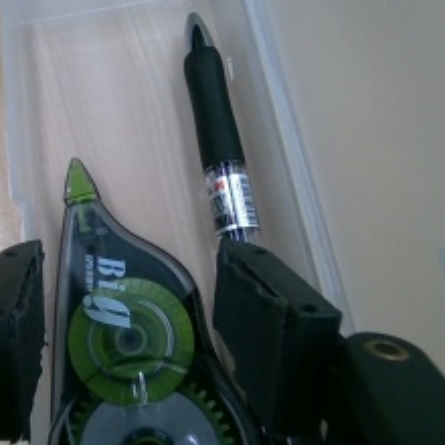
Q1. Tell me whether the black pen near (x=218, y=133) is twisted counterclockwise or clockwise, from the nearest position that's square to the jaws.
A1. counterclockwise

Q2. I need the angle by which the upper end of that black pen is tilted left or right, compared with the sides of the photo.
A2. left by 12 deg

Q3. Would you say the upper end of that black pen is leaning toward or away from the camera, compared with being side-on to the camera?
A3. away from the camera

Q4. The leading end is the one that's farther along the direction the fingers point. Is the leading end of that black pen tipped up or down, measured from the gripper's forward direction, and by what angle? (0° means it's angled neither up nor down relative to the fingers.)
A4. up by 58 deg

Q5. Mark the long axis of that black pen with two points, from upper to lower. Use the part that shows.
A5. (x=192, y=13) and (x=241, y=244)

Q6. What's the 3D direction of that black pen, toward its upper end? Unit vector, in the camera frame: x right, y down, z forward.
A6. (-0.19, -0.95, 0.23)

